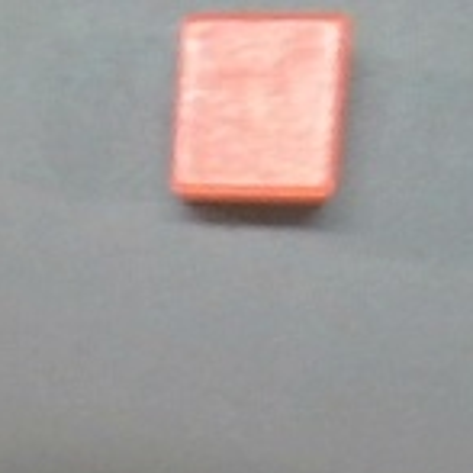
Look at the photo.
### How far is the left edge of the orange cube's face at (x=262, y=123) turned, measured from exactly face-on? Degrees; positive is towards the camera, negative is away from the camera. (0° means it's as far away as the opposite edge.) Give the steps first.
Normal (right, down, forward): (-0.05, -0.02, -1.00)
Result: -2

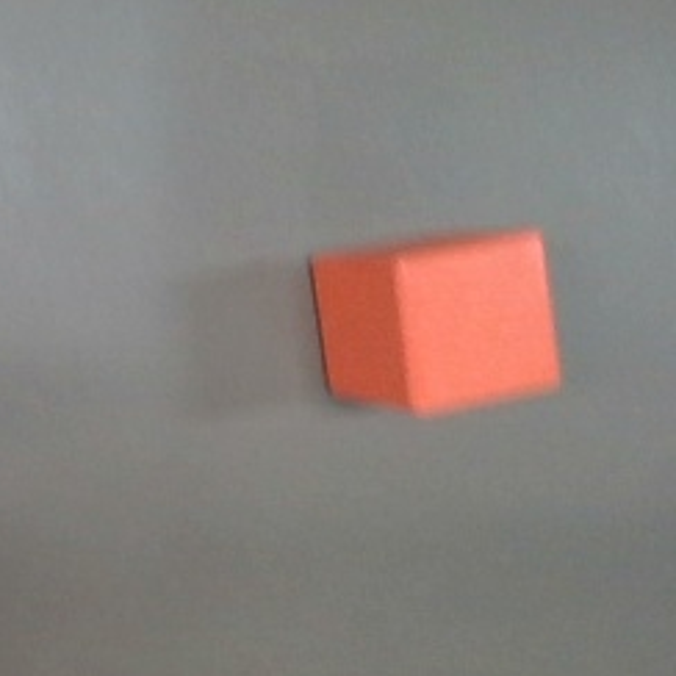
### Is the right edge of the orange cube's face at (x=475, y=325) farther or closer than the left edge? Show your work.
Normal (right, down, forward): (0.51, 0.07, -0.86)
Result: farther

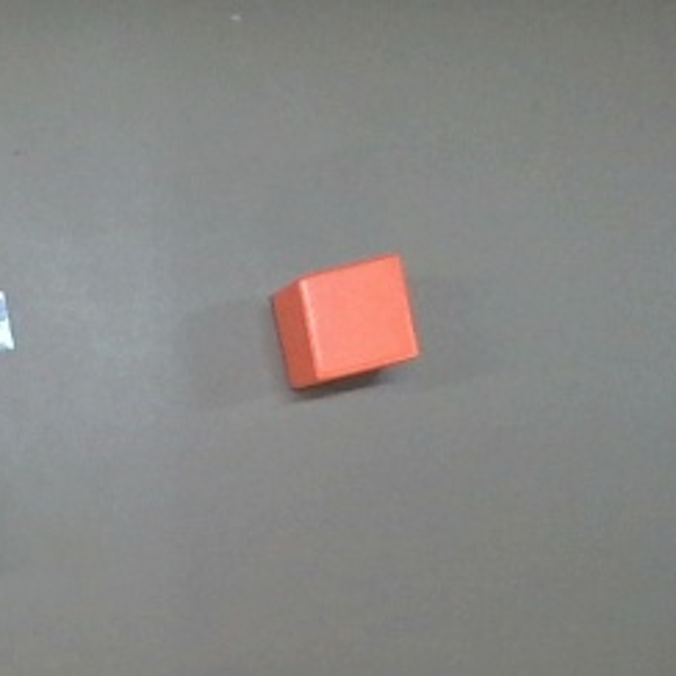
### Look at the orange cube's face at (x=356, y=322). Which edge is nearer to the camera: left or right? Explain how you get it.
Normal (right, down, forward): (0.28, -0.12, -0.95)
Result: left

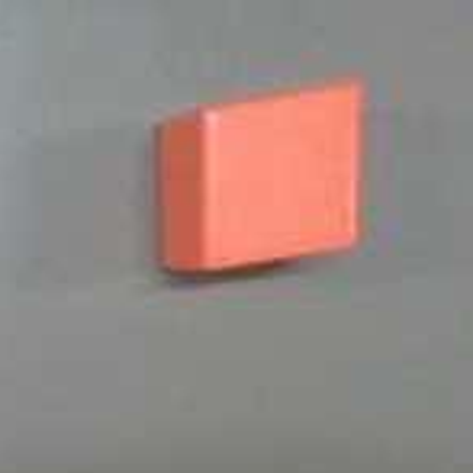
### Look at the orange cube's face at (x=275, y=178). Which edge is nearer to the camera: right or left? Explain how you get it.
Normal (right, down, forward): (0.31, 0.01, -0.95)
Result: left

